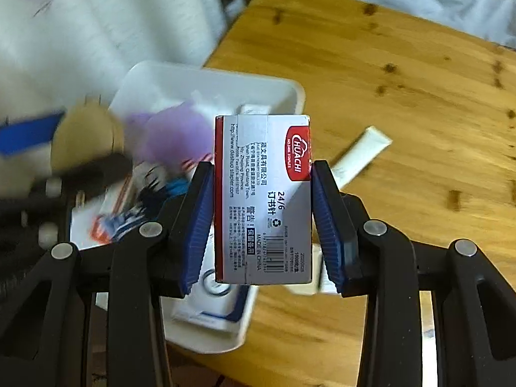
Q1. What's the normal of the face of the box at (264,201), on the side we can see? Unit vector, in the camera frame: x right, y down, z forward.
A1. (-0.03, 0.02, -1.00)

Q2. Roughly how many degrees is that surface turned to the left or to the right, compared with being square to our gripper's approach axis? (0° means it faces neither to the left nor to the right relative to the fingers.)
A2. 0 degrees.

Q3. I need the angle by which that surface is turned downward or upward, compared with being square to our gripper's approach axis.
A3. Upward by 33 degrees.

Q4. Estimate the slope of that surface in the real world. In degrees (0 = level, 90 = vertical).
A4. 18 degrees.

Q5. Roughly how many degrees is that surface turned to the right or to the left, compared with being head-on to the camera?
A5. 0 degrees.

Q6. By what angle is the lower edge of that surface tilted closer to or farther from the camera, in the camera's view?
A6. Farther from the camera by 3 degrees.

